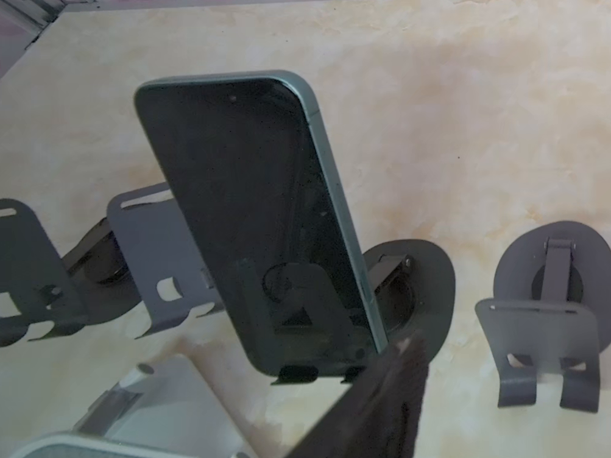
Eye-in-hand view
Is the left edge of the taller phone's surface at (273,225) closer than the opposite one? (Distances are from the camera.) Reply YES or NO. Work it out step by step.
Normal (right, down, forward): (-0.52, 0.55, -0.66)
Result: NO
